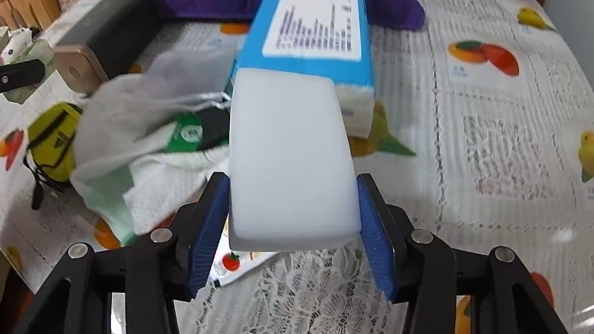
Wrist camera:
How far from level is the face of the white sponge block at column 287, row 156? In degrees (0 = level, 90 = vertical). 10 deg.
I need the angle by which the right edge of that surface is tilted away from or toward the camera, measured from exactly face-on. Away from the camera by 5 deg.
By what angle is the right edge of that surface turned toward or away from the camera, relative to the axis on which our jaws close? Away from the camera by 5 deg.
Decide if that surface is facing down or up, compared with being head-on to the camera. Up.
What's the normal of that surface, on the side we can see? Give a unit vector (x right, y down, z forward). x=0.11, y=-0.49, z=-0.87
